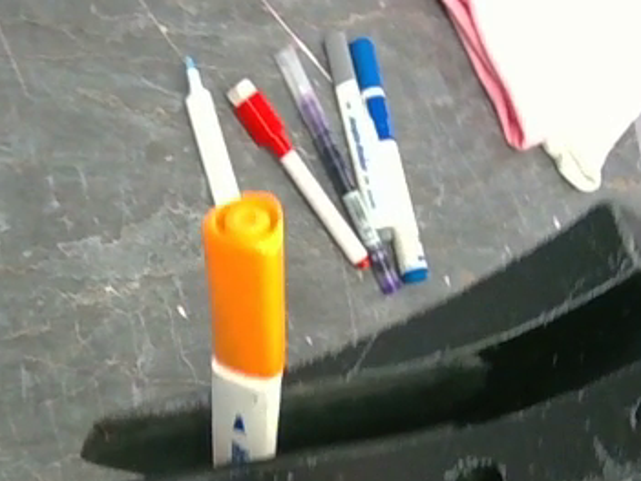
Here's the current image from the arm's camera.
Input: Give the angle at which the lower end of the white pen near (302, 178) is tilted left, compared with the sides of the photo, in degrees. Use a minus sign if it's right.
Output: -36
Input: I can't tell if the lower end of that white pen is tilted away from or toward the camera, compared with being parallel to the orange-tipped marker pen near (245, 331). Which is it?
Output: toward the camera
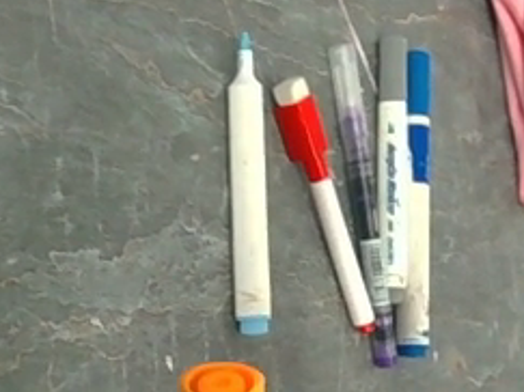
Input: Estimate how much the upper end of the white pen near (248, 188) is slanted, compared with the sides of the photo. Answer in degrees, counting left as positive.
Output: 2
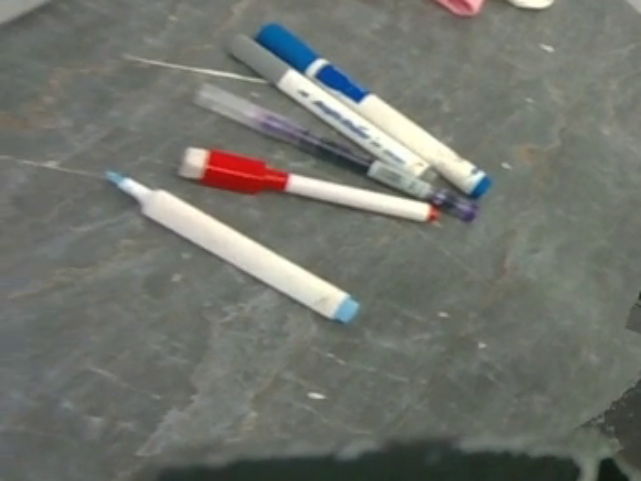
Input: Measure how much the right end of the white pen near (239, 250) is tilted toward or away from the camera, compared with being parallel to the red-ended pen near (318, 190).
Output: 20° toward the camera
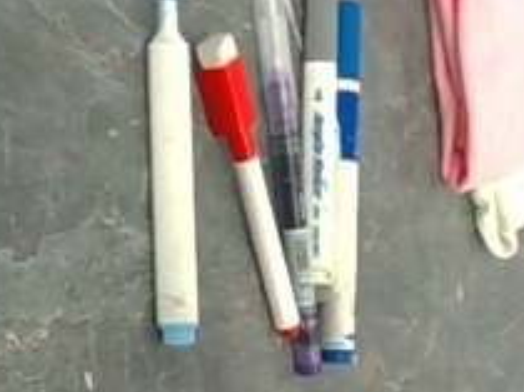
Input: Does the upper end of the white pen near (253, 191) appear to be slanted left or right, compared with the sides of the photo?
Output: left
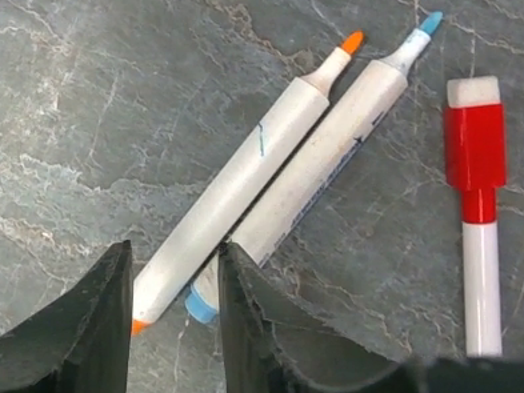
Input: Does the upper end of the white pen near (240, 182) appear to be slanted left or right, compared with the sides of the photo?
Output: right
